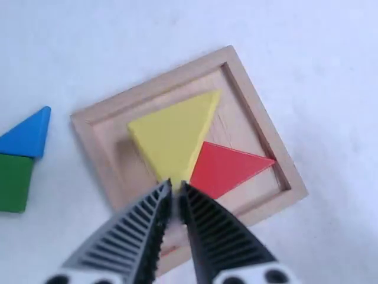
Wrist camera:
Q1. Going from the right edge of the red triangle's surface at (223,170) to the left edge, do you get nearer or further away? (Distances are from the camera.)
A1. Nearer.

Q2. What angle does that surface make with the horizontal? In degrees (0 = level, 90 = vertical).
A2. 3°.

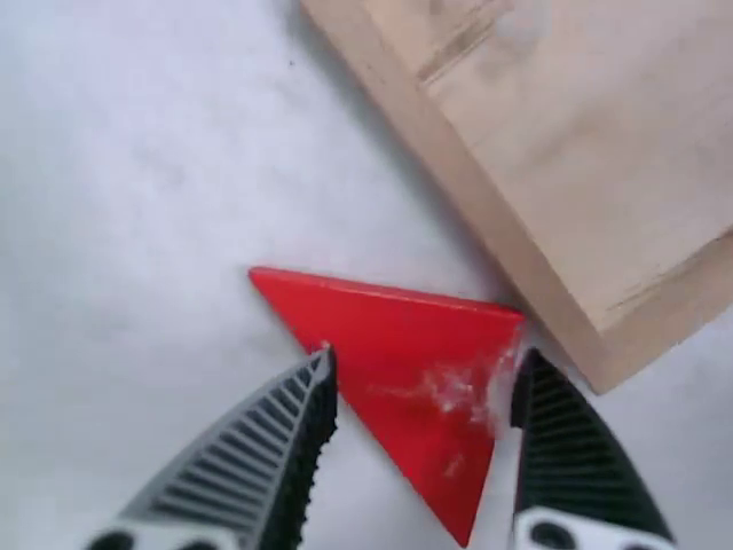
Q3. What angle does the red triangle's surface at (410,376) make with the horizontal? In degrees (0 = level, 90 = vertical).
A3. 1°.

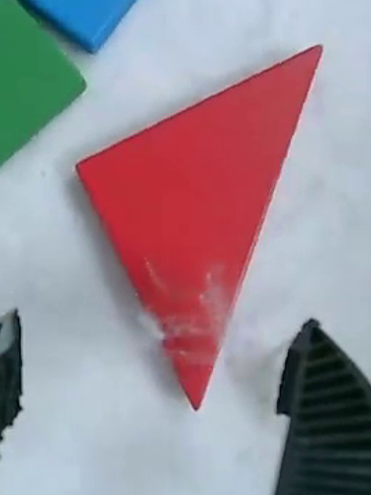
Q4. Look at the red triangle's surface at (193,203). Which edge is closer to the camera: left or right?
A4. The left edge.

